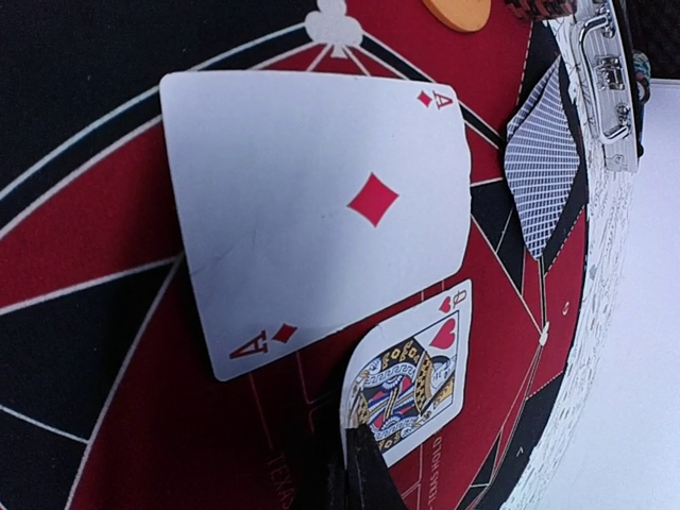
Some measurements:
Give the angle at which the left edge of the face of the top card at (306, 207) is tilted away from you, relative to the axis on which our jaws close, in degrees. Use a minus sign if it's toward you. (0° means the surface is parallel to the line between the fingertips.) -38
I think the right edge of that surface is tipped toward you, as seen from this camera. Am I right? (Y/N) N
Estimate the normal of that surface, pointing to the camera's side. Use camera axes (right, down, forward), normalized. x=0.61, y=0.17, z=-0.78
